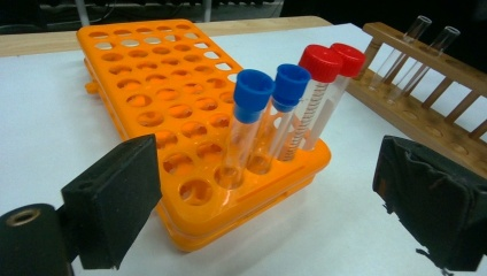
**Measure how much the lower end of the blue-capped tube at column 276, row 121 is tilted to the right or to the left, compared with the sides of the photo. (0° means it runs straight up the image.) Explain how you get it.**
Ends: lower column 256, row 173; upper column 297, row 65
Result: left by 21°

